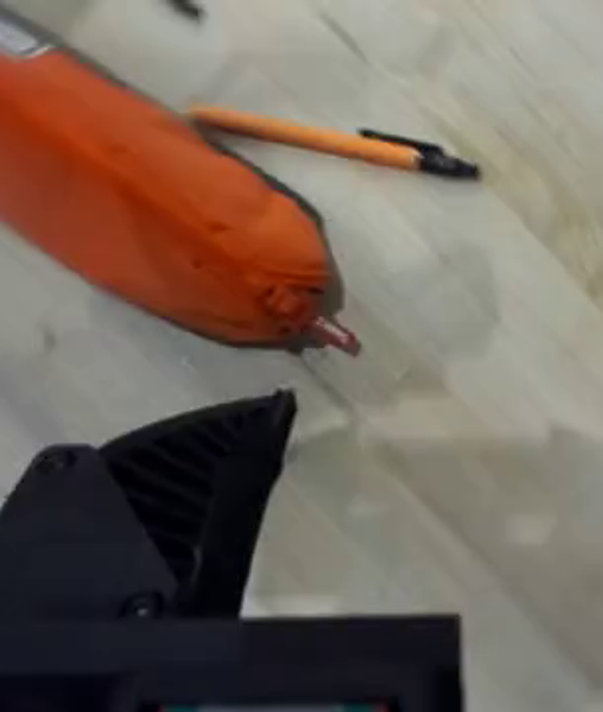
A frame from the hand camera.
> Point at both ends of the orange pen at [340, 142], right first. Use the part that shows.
[480, 169] and [190, 114]
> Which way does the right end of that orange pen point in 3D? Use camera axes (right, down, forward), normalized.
x=0.98, y=0.16, z=-0.08
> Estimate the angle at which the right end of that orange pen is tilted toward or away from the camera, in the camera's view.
4° toward.
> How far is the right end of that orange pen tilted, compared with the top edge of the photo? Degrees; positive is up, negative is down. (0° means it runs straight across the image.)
-11
